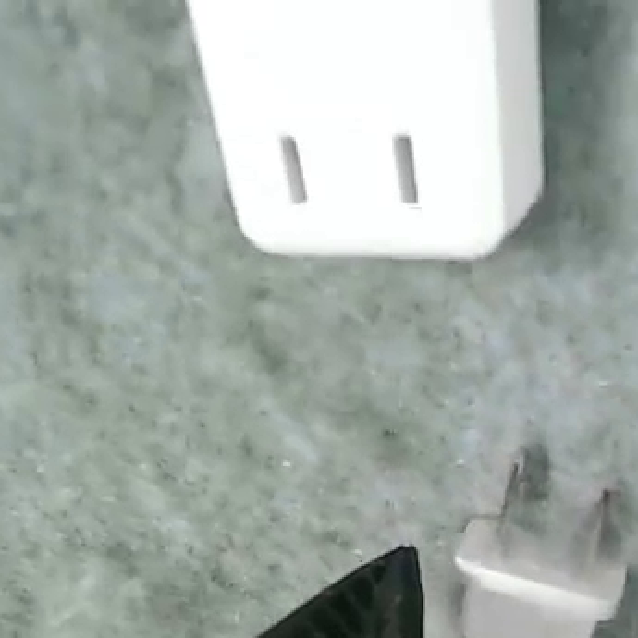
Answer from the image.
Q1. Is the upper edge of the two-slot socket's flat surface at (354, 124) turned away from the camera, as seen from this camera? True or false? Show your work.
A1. Normal (right, down, forward): (-0.37, 0.36, -0.85)
Result: False

